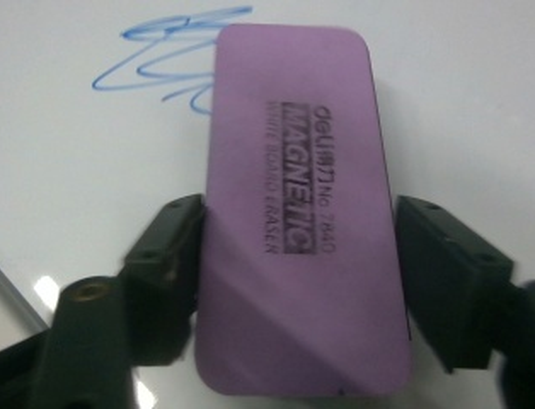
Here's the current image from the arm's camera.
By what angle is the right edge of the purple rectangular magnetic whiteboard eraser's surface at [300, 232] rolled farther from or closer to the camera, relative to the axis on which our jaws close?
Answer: 0 degrees.
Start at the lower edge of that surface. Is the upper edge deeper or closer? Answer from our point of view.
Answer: Deeper.
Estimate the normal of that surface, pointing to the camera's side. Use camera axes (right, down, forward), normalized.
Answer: [0.03, -0.34, -0.94]
